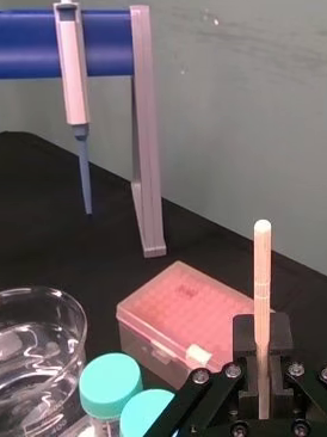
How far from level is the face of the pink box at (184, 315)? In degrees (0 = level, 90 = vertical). 1°.
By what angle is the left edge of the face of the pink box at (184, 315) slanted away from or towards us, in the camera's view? 0°.
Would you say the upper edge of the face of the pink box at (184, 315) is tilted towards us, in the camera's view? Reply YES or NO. NO
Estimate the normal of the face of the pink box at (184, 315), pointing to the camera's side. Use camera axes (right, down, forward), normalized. [-0.02, -0.82, -0.57]
